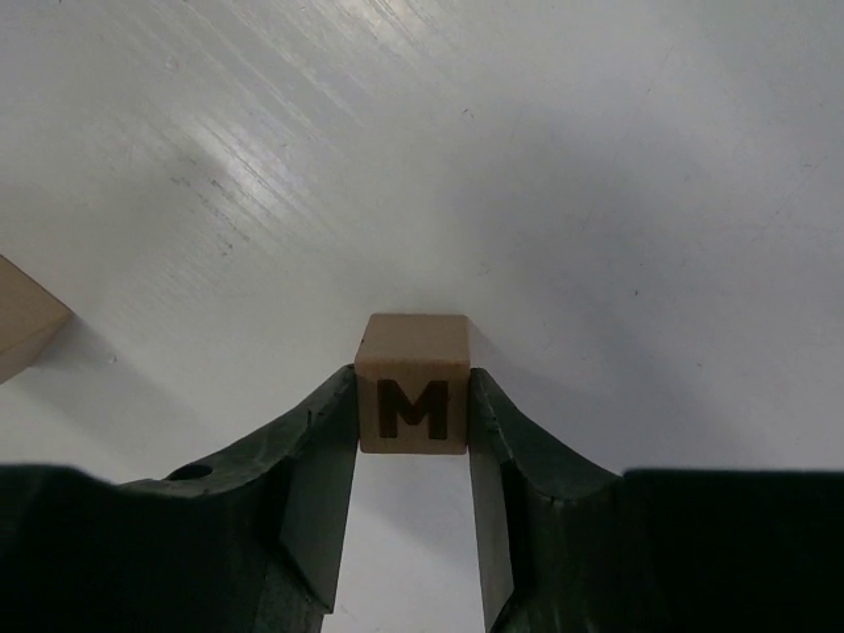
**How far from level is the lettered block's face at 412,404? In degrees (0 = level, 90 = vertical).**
1°

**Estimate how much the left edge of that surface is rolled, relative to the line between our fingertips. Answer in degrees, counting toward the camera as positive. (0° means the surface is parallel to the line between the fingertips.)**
0

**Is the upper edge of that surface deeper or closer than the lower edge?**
closer

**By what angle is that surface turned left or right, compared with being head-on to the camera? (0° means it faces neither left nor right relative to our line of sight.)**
left by 4°

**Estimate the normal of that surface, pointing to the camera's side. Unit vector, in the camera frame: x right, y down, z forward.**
(-0.04, 0.38, -0.92)

